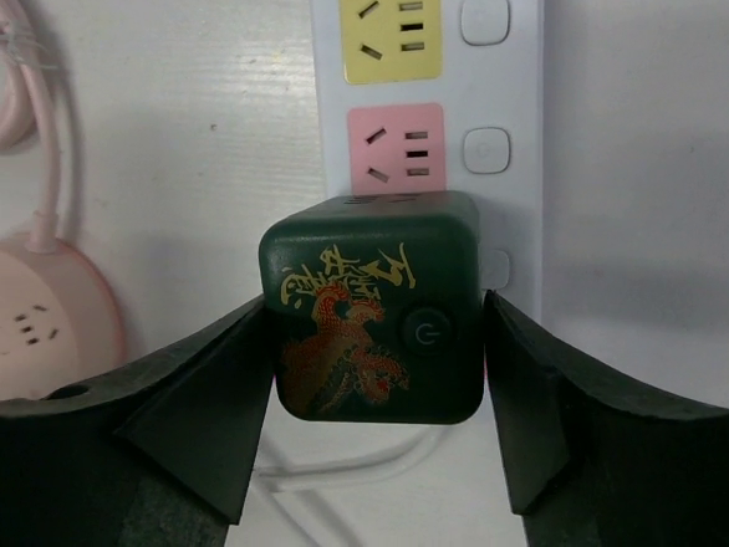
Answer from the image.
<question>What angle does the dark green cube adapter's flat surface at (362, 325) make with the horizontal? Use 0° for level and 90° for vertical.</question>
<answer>6 degrees</answer>
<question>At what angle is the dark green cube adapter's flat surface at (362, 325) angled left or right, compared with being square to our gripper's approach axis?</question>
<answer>10 degrees left</answer>
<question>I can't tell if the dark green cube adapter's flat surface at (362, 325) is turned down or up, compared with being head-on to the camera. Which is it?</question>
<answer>down</answer>
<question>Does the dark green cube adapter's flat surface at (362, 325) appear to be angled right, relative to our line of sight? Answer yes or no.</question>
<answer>no</answer>
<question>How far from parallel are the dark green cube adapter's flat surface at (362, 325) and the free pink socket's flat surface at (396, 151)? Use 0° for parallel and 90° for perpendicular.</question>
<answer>5 degrees</answer>
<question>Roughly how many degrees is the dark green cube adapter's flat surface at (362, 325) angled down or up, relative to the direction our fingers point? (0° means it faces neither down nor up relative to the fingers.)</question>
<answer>40 degrees up</answer>
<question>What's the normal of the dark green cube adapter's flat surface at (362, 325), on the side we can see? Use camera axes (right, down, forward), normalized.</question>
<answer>x=-0.21, y=0.24, z=-0.95</answer>
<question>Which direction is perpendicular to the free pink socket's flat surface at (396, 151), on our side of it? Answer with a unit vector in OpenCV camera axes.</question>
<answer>x=-0.29, y=0.28, z=-0.92</answer>
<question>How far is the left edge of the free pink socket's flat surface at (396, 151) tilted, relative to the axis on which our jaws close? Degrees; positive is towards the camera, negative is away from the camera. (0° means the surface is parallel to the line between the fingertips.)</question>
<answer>-12</answer>
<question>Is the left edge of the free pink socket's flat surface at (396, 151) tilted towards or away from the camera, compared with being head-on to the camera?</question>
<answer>away</answer>
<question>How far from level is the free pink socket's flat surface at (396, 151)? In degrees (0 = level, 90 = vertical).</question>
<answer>1 degree</answer>
